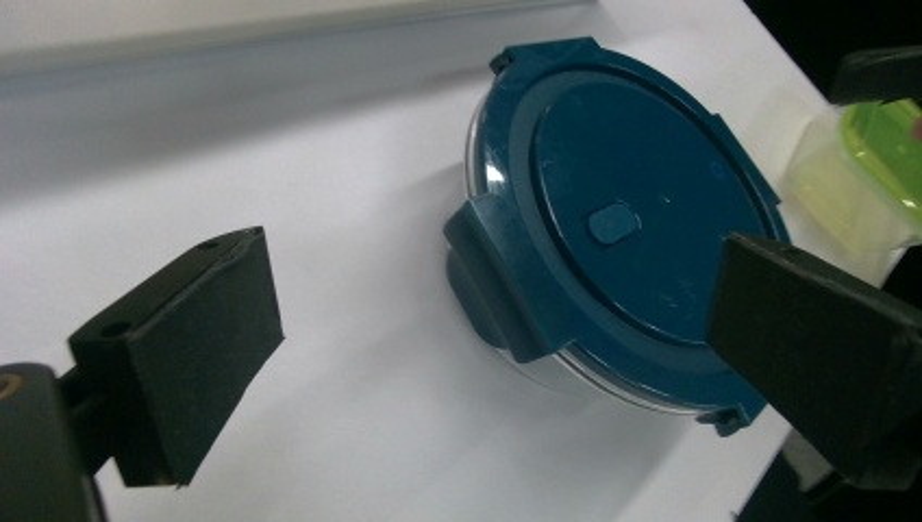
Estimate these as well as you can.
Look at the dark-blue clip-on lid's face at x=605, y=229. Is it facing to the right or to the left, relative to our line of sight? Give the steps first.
Normal (right, down, forward): x=0.40, y=-0.38, z=-0.83
Result: Right
